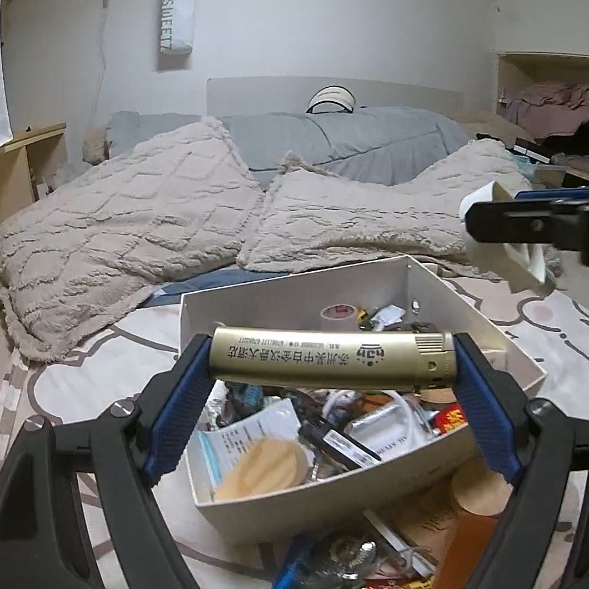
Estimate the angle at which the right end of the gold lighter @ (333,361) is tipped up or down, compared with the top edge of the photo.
down by 1°
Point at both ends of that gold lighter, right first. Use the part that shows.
(456,358) and (209,354)
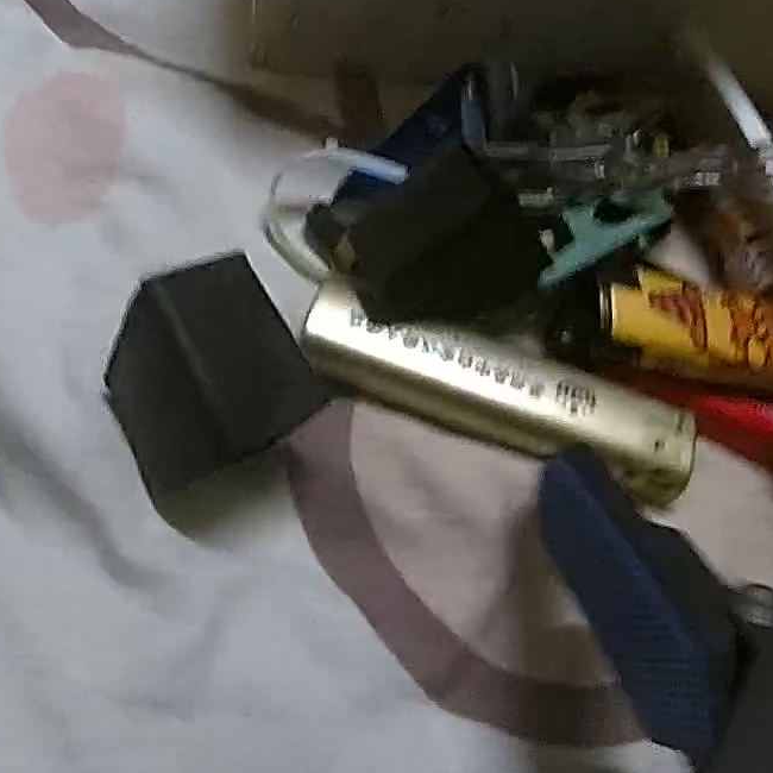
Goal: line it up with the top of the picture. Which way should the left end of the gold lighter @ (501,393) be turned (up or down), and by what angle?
turn it down by 18°
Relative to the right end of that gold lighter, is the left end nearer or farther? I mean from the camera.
nearer
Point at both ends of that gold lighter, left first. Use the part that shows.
(302,328) and (698,454)
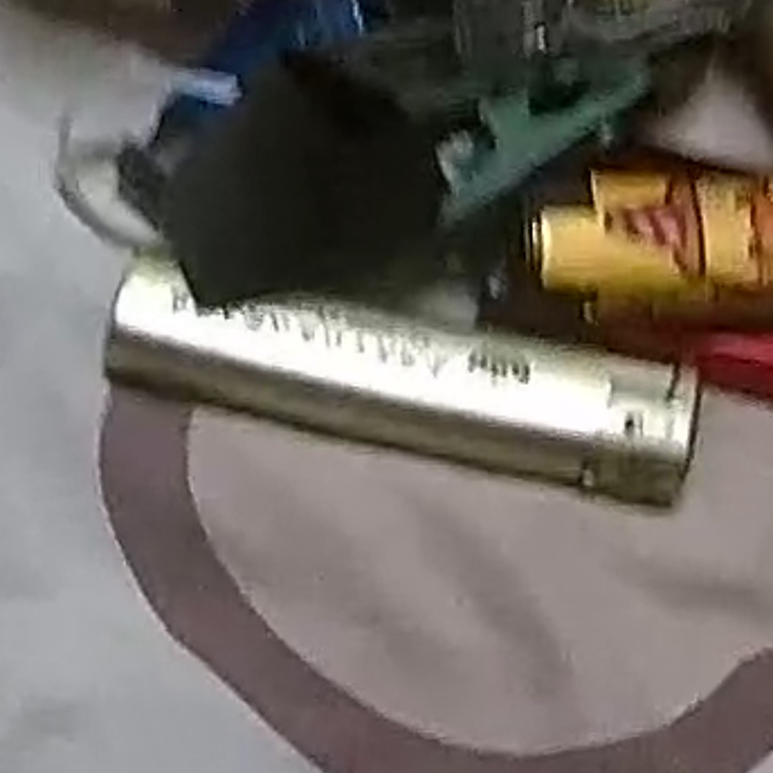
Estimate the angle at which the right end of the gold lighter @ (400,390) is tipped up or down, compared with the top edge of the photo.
down by 10°
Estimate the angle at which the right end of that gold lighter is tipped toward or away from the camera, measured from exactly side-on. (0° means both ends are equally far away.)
away by 1°
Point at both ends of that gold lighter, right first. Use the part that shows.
(696,434) and (107,327)
